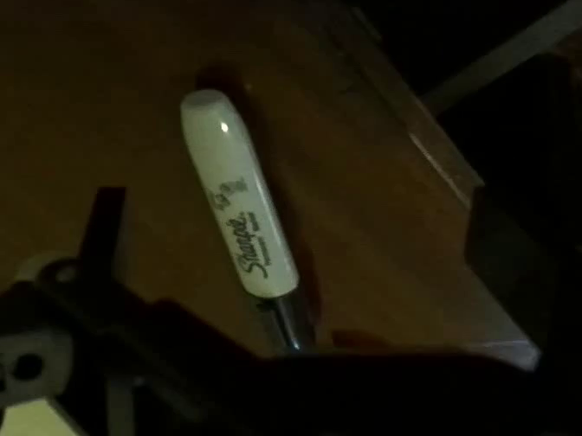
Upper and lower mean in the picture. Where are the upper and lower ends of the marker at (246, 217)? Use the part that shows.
(195, 91) and (300, 352)
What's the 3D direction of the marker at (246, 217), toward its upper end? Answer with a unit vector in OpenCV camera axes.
x=-0.24, y=-0.70, z=-0.67
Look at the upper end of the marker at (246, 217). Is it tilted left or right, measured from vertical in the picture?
left
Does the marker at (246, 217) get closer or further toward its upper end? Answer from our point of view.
closer
